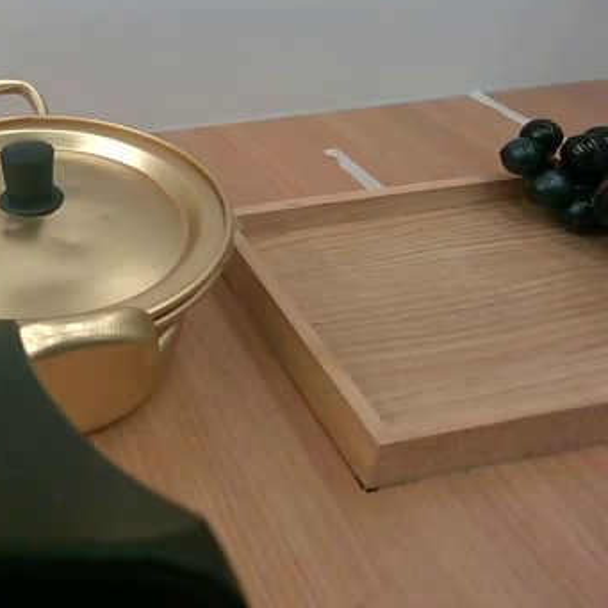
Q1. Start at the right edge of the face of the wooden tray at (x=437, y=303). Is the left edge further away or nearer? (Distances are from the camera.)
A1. Nearer.

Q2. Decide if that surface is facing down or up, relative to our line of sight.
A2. Up.

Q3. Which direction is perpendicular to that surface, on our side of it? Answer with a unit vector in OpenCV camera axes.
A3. x=0.16, y=-0.77, z=-0.62

